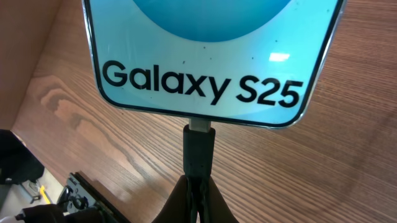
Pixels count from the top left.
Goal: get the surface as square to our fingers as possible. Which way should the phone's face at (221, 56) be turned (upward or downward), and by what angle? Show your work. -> Normal (right, down, forward): x=-0.11, y=0.42, z=-0.90
Fingers: x=0.00, y=-0.42, z=0.91
Result: 0°
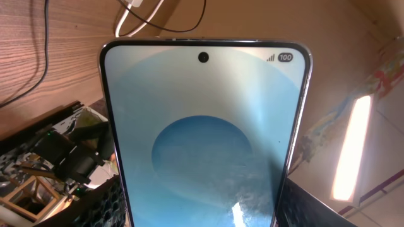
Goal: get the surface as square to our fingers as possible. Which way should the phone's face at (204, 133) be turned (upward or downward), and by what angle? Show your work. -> Normal (right, down, forward): x=-0.03, y=0.36, z=-0.93
Fingers: x=0.00, y=-0.44, z=0.90
Result: turn it 5° down
